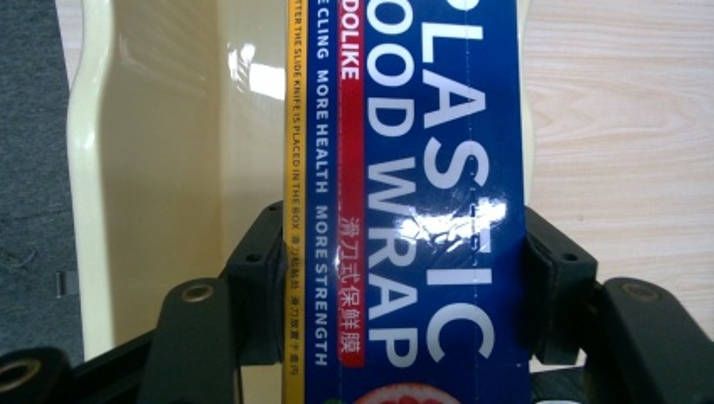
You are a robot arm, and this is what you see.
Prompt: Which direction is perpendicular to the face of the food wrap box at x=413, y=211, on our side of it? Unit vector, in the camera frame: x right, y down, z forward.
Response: x=0.05, y=-0.11, z=-0.99

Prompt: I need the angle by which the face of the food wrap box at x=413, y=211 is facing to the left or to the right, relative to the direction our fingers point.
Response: 3° right

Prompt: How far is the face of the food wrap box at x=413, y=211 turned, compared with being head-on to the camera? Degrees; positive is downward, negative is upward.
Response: -5

